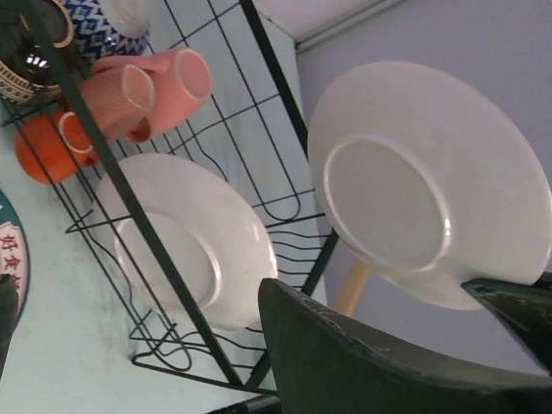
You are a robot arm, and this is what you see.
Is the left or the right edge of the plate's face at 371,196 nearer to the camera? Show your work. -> Normal (right, down, forward): x=-0.66, y=0.34, z=-0.67
Result: right
